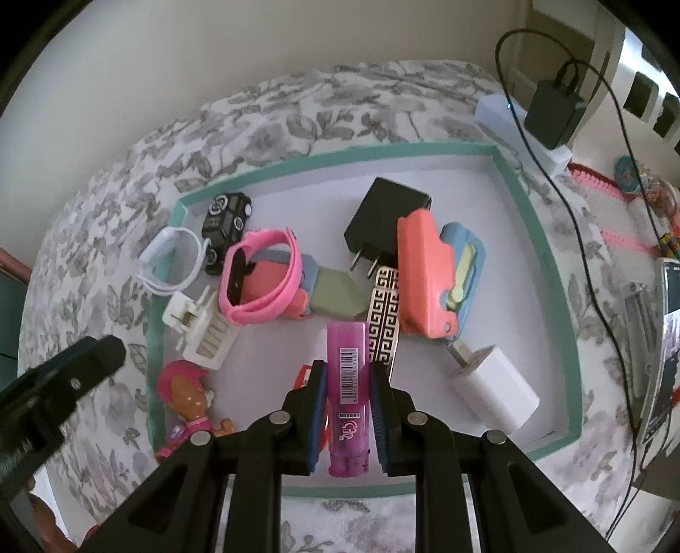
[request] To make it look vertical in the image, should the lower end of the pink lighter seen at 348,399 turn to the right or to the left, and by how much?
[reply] 0 degrees
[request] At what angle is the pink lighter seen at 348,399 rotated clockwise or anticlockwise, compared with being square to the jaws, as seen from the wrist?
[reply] 0 degrees
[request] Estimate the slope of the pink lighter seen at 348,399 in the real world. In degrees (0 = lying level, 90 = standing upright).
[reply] 4 degrees
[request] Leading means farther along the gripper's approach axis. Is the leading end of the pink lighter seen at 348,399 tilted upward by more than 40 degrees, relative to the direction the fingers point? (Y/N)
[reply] Y
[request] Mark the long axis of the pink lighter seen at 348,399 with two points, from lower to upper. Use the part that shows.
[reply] 349,477 and 348,321
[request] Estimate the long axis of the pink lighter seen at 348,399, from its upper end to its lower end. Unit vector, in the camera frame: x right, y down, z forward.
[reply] (0.00, 0.95, -0.32)
